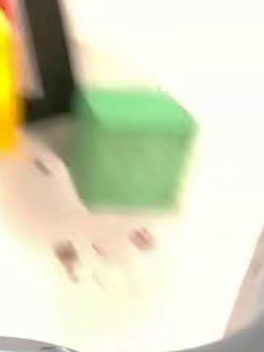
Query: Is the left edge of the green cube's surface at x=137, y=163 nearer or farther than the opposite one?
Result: Nearer
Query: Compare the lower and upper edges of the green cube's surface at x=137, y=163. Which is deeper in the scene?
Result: Lower
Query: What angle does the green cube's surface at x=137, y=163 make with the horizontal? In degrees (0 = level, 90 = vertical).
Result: 2 deg
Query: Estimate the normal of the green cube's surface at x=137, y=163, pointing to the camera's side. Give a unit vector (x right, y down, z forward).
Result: [0.24, 0.48, -0.85]
